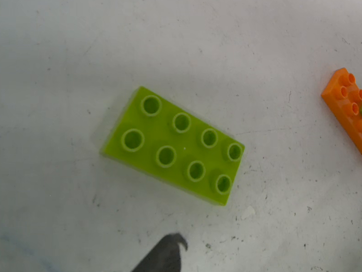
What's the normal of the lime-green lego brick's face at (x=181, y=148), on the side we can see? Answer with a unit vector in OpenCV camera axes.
x=0.42, y=-0.13, z=-0.90
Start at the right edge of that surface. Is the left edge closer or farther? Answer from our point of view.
closer
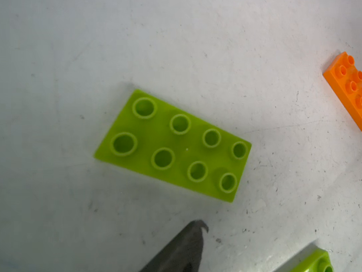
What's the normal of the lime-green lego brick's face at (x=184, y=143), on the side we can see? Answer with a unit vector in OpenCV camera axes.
x=0.18, y=-0.08, z=-0.98
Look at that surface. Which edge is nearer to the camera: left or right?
left
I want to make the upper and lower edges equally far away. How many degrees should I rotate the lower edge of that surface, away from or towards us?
turn it 3 deg away from us
